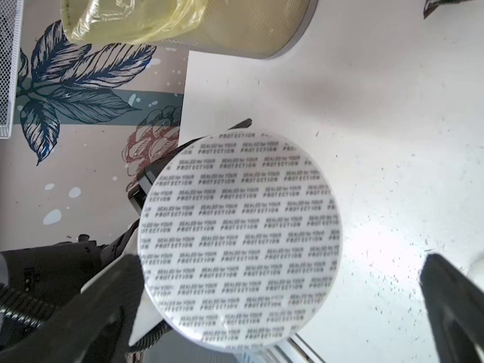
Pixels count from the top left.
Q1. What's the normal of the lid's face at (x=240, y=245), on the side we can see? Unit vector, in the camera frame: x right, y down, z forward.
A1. x=-0.12, y=0.16, z=-0.98

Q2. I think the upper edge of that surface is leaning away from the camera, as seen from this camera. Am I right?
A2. No

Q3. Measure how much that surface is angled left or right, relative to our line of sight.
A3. 7 degrees left

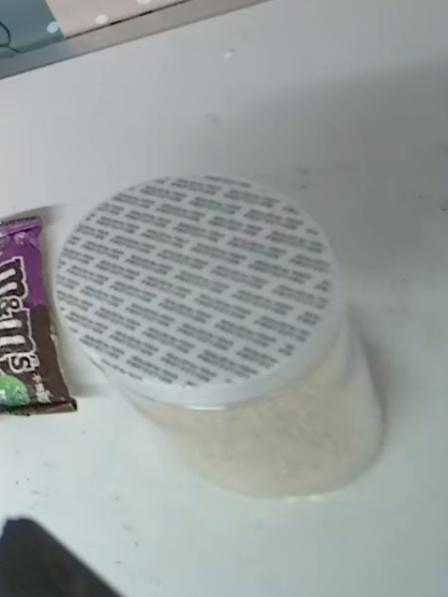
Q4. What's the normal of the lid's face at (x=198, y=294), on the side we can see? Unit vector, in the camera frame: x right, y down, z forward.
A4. x=-0.18, y=-0.43, z=-0.88

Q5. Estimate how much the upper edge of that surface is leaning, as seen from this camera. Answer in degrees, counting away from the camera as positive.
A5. 26

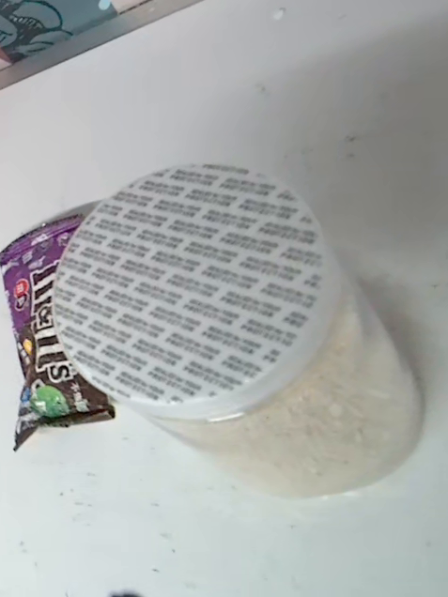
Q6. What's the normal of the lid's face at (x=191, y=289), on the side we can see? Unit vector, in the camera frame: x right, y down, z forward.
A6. x=-0.33, y=-0.38, z=-0.87

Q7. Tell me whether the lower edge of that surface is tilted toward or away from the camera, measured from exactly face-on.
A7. Toward

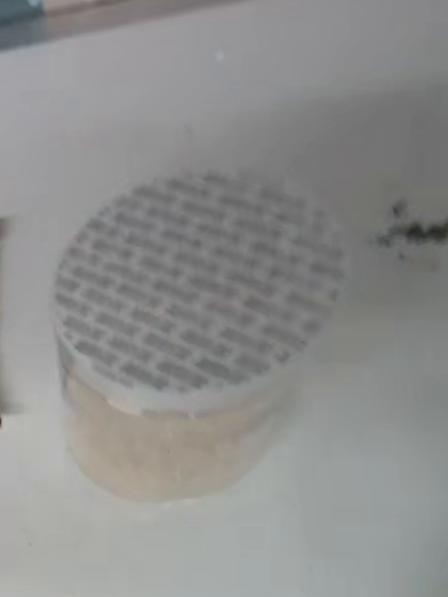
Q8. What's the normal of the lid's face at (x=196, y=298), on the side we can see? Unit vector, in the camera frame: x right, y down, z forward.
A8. x=0.06, y=-0.50, z=-0.86

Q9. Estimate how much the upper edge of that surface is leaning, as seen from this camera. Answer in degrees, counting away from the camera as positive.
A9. 30

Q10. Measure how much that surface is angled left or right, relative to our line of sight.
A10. 3 degrees right

